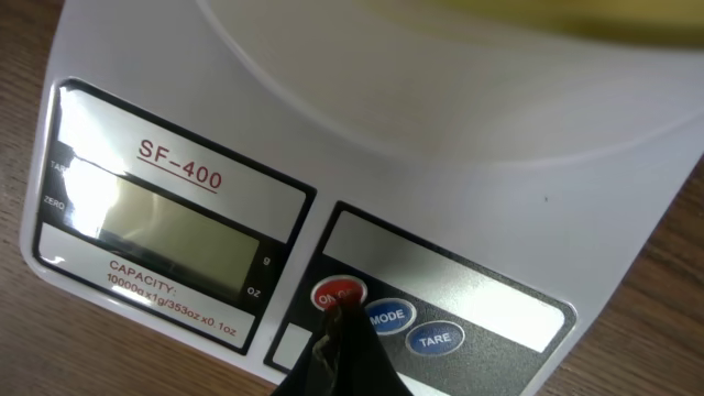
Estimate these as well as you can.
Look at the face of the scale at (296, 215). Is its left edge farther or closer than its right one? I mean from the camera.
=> farther
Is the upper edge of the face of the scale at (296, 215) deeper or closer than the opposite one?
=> closer
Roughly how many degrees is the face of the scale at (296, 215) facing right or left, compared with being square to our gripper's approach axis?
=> left by 5 degrees
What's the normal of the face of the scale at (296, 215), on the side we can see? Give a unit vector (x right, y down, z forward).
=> x=-0.09, y=0.25, z=-0.96
